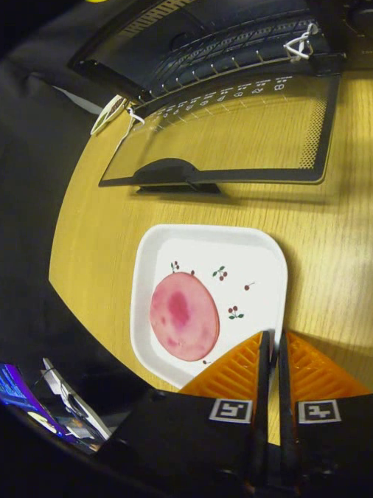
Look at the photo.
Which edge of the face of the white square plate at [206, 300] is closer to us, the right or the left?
right
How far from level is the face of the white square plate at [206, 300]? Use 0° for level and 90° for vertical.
6 deg
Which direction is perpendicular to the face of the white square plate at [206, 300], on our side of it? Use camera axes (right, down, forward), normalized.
(-0.67, -0.18, -0.72)
